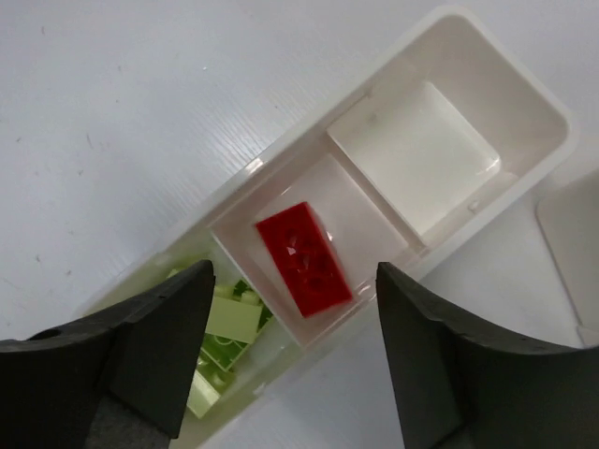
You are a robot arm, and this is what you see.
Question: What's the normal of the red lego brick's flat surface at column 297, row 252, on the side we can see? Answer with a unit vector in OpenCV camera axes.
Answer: [-0.20, -0.17, -0.97]

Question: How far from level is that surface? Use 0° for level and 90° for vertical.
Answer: 7 deg

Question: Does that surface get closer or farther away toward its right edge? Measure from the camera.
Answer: Closer

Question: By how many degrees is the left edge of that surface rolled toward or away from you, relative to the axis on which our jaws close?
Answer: Away by 10 deg

